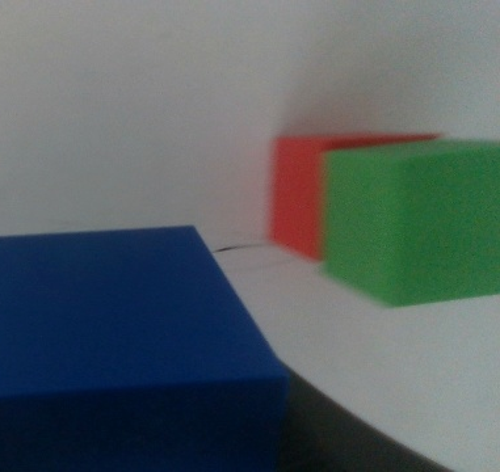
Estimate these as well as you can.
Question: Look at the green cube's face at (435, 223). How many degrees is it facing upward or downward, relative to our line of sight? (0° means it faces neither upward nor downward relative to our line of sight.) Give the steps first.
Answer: Normal (right, down, forward): (0.35, 0.15, -0.92)
Result: 10 degrees downward

